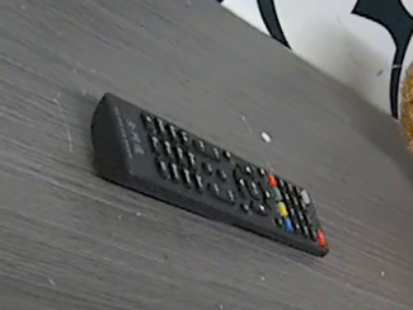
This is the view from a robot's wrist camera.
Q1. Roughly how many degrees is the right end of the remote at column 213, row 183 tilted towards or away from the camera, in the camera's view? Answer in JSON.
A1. {"direction": "away", "degrees": 47}

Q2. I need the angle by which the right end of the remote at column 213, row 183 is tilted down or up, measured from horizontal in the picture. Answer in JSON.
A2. {"direction": "down", "degrees": 24}

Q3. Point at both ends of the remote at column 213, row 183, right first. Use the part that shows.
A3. column 333, row 236 and column 89, row 128

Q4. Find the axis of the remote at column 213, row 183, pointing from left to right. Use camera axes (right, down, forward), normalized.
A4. x=0.66, y=0.28, z=0.70

